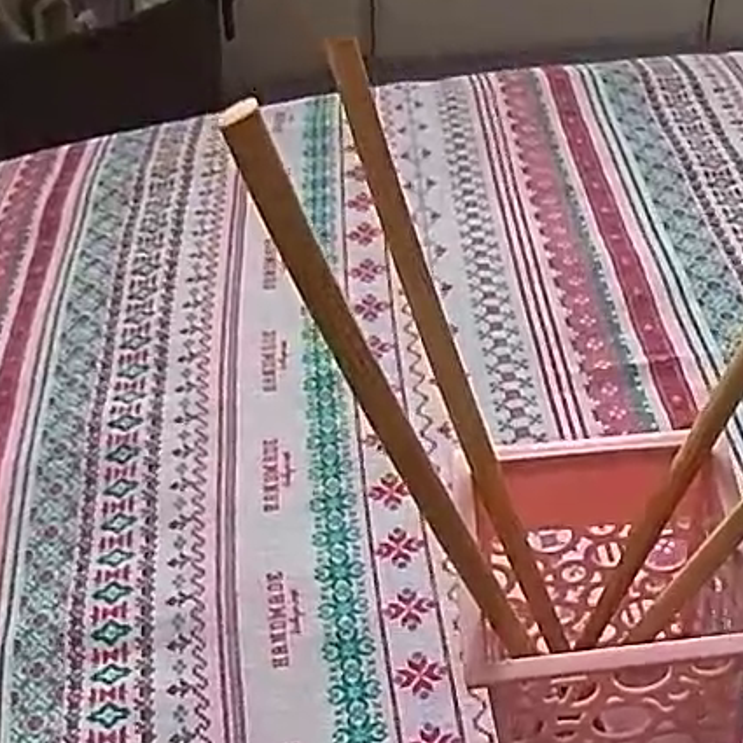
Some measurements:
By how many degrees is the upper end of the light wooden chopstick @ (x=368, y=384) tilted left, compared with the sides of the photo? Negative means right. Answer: 28
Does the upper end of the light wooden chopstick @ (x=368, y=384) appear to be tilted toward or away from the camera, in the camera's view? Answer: Toward.
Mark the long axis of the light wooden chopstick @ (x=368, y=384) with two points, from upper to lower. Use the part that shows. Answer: (x=231, y=106) and (x=526, y=655)
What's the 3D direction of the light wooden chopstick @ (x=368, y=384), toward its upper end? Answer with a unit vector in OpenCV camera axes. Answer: [-0.40, -0.71, -0.58]
